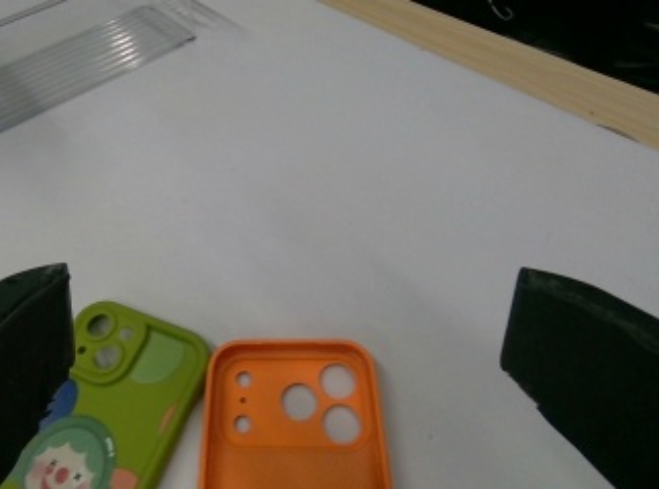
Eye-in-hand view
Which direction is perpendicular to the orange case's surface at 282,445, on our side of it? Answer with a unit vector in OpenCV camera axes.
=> [0.07, -0.59, -0.81]
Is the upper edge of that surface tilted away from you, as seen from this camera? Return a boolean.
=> true
